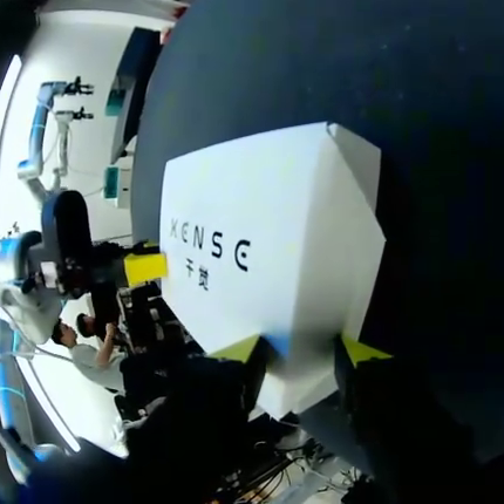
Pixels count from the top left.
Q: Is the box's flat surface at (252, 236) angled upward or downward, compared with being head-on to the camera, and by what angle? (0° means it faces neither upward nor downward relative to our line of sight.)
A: Downward by 3°.
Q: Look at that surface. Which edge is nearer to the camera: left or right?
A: The right edge.
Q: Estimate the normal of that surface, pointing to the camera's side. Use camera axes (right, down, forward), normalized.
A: [-0.79, 0.08, -0.60]
